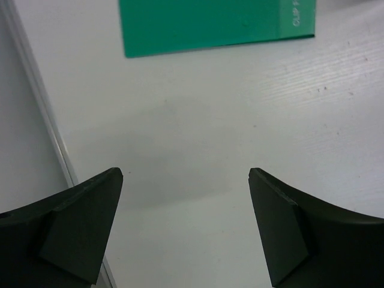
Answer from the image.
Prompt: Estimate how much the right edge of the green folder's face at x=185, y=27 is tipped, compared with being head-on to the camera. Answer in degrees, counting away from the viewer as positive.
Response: -15

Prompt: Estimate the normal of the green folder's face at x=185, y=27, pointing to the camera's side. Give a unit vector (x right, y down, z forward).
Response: (-0.23, 0.20, -0.95)

